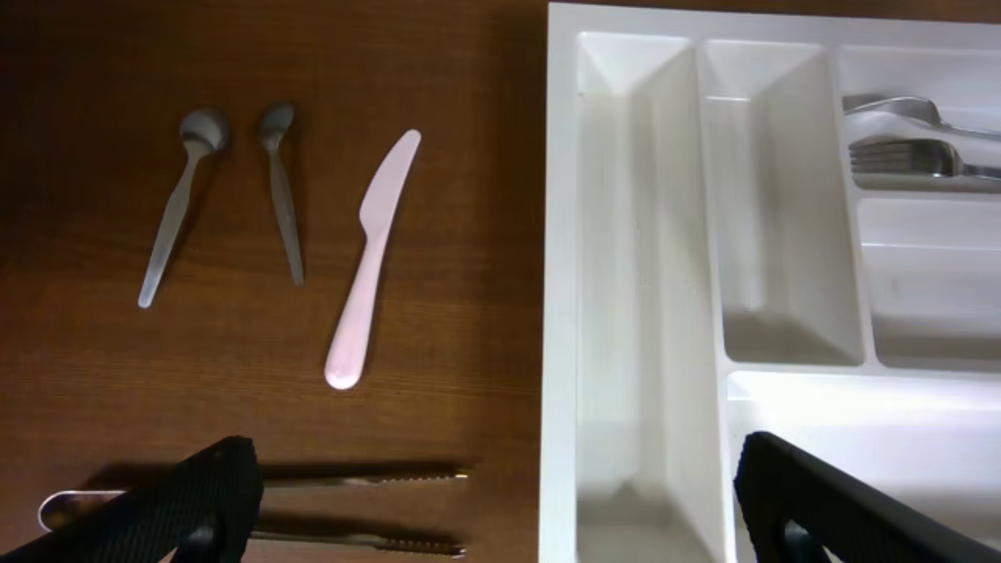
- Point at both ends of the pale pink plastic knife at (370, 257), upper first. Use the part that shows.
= (400, 125) and (341, 389)
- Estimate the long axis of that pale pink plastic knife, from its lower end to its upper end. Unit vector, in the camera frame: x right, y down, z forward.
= [0.14, -0.95, 0.27]
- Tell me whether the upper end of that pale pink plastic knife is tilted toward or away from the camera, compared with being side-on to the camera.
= away
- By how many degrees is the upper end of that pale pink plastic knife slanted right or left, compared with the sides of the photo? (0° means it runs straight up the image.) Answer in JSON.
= {"direction": "right", "degrees": 13}
